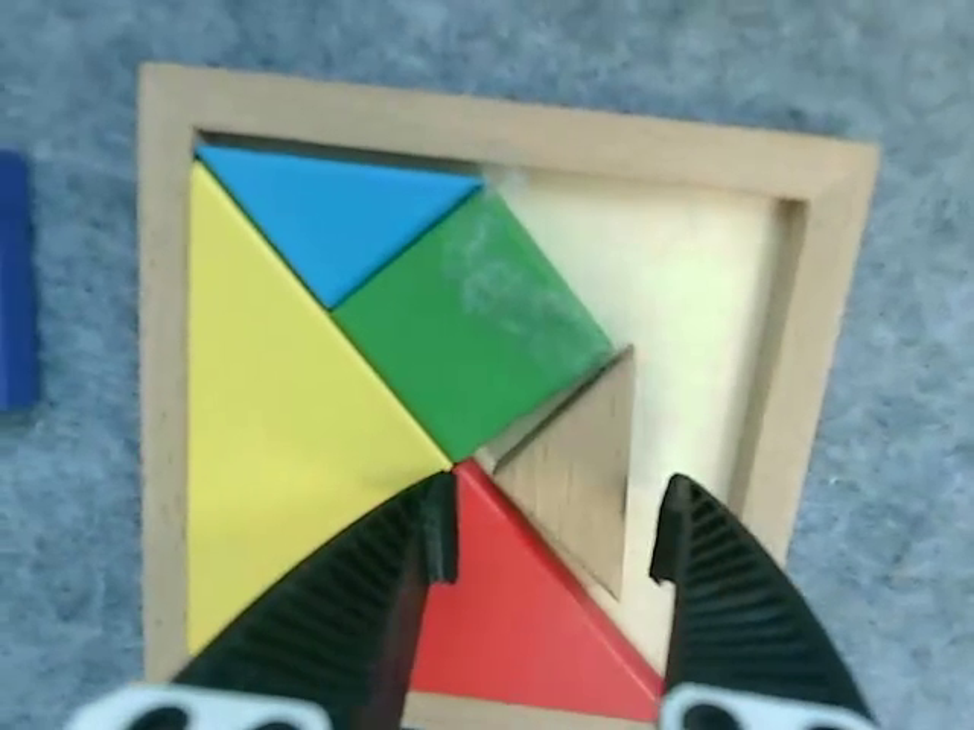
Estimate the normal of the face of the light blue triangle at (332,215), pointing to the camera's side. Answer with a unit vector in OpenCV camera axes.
(-0.07, 0.21, -0.98)
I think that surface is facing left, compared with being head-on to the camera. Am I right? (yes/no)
Yes.
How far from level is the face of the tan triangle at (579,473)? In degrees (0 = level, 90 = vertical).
5°.
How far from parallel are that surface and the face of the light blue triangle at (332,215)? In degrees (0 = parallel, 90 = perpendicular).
6°.
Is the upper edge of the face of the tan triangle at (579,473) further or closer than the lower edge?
Closer.
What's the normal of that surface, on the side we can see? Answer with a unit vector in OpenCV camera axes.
(-0.15, 0.27, -0.95)
